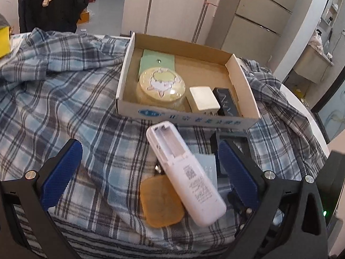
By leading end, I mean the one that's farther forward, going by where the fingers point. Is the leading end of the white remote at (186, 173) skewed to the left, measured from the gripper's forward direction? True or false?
true
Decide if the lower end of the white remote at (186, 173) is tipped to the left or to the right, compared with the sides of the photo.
right
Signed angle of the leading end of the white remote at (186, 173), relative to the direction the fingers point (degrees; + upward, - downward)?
32
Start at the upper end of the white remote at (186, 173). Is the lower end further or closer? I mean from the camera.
closer
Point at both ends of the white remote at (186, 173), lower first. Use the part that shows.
(215, 222) and (156, 123)
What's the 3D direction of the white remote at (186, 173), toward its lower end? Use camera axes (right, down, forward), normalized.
(0.49, 0.78, -0.39)
